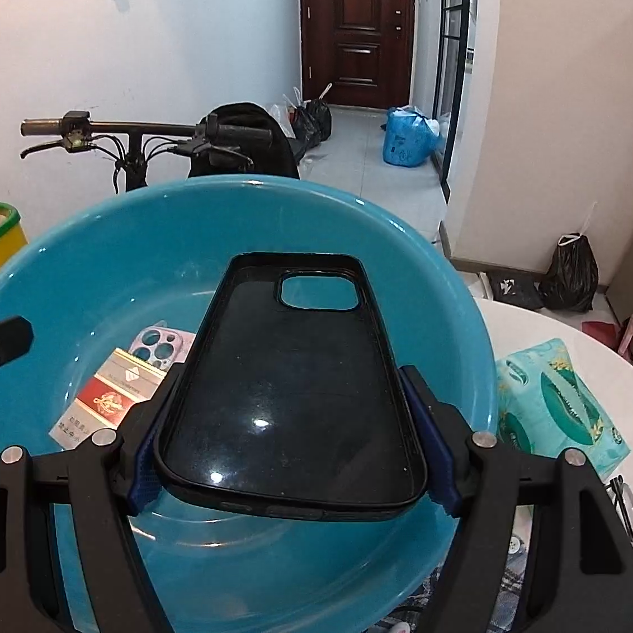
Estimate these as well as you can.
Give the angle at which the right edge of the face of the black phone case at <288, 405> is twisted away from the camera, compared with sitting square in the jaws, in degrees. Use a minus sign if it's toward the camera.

0

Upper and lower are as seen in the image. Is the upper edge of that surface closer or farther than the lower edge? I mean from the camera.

Farther

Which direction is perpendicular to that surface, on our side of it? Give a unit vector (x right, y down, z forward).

x=0.05, y=-0.83, z=-0.55

